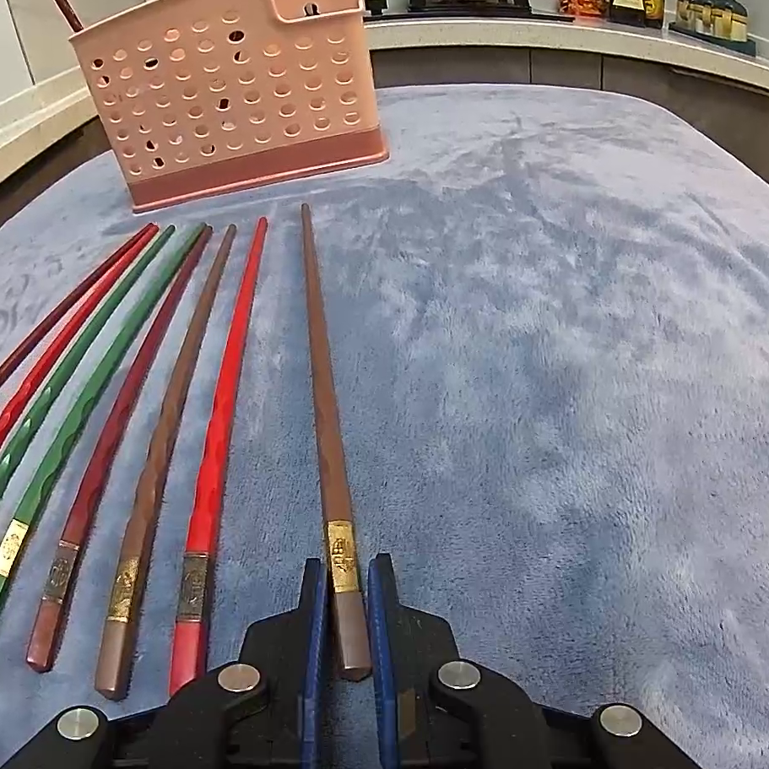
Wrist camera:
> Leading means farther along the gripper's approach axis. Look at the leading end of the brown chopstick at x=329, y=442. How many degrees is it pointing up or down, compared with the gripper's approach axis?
34° up
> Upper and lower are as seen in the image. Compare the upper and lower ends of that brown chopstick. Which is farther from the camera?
upper
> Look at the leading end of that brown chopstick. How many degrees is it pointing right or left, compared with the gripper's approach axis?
7° left
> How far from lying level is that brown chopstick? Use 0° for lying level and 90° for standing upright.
1°
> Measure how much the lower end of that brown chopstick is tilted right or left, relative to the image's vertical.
6° right
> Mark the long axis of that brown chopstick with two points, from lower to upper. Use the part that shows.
x=356, y=680 and x=306, y=204
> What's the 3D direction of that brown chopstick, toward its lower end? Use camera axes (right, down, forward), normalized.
[0.15, 0.66, -0.74]
